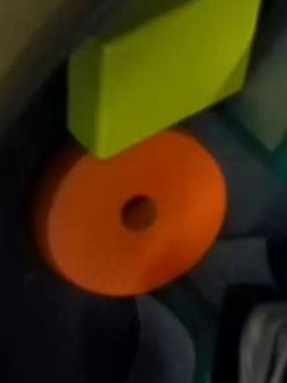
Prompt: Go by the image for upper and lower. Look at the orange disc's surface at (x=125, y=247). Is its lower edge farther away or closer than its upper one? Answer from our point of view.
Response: farther away

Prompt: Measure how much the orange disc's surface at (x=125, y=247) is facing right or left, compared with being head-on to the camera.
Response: 24 deg right

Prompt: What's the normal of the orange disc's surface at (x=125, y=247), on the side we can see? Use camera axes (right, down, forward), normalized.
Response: [0.38, 0.39, -0.84]

